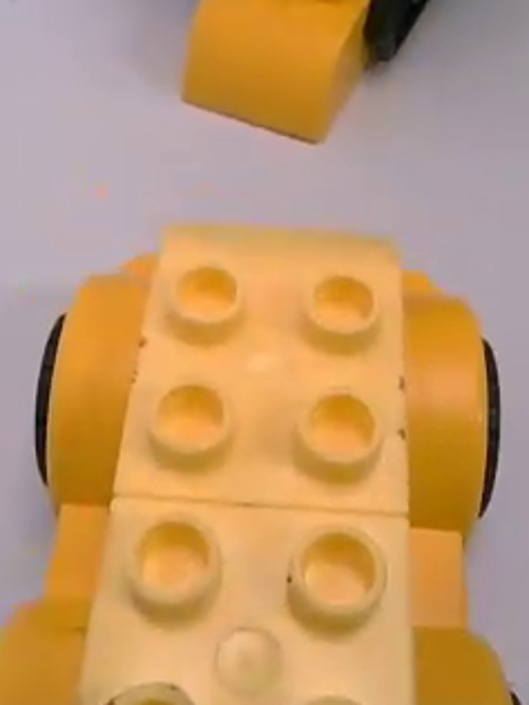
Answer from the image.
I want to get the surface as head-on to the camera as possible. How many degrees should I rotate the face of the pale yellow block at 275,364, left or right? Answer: turn it 2 degrees left
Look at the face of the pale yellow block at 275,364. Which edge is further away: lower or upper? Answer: upper
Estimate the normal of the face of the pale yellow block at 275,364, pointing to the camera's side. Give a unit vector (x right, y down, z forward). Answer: [0.02, -0.54, -0.84]
